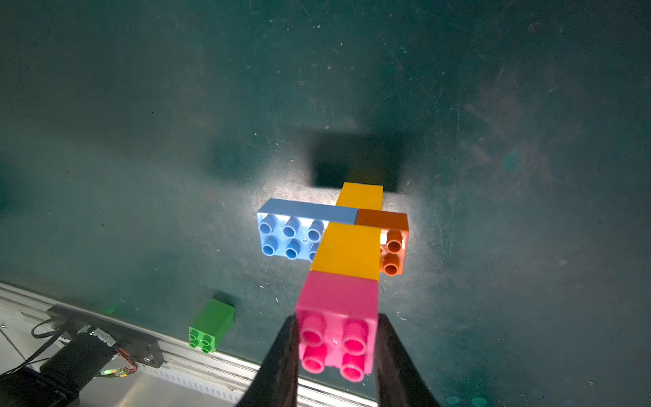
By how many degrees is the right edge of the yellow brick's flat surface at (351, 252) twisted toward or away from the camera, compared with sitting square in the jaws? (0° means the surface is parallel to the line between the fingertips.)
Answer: away by 1°
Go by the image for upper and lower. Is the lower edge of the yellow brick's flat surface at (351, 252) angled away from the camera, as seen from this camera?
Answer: no
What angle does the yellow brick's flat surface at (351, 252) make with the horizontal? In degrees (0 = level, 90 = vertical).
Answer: 88°
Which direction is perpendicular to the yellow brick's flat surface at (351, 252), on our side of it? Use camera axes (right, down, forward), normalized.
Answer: x=0.02, y=-0.88, z=-0.48
